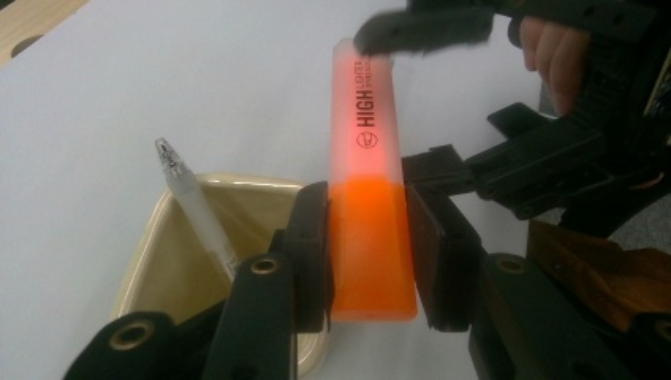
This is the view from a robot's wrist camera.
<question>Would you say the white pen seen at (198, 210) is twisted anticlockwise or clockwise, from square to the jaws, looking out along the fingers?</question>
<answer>Anticlockwise.</answer>
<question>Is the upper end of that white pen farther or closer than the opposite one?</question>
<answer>Closer.</answer>
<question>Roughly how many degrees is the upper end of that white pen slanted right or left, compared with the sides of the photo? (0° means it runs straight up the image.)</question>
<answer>Left by 29°.</answer>
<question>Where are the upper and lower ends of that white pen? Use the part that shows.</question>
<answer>(159, 139) and (236, 278)</answer>
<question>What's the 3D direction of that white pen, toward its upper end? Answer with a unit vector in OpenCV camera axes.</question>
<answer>[-0.25, -0.83, -0.49]</answer>
